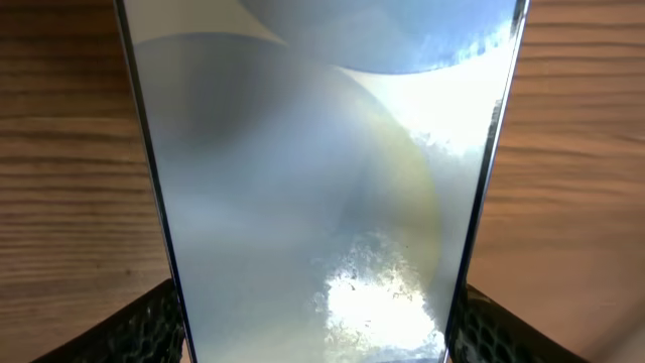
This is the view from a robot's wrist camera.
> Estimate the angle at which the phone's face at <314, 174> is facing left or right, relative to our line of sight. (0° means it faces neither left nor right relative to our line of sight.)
1 deg left
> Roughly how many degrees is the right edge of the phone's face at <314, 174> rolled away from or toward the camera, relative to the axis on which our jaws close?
1 deg away from the camera
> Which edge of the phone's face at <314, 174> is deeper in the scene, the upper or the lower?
the lower edge
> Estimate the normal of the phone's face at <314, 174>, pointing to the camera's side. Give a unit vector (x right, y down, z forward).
(0.01, 0.38, -0.93)
